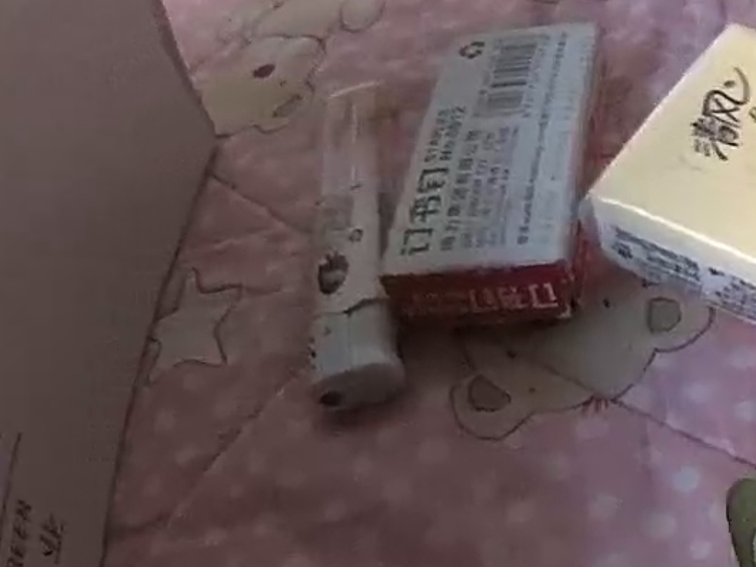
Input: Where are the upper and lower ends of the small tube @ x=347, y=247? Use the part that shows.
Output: x=350, y=85 and x=360, y=408
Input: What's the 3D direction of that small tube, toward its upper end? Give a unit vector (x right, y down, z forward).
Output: x=-0.08, y=-0.74, z=0.67
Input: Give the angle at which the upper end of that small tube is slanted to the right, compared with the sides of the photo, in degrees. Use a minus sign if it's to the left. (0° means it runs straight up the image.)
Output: -2
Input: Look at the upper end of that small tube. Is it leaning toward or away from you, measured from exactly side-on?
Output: away from me
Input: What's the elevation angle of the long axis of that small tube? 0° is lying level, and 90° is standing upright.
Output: 2 degrees
